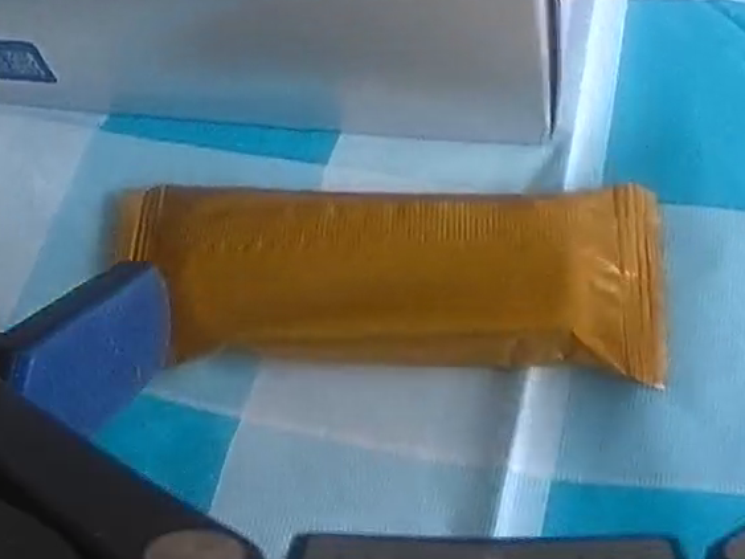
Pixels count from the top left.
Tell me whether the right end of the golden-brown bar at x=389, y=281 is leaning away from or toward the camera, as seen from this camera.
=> Toward the camera.
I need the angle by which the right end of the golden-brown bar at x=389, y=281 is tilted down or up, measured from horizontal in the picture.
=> 3° down.
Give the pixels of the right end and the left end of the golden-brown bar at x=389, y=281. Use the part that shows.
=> x=672, y=289 and x=107, y=259
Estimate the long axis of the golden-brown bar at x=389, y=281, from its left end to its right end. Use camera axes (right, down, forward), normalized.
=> [0.98, 0.05, -0.19]
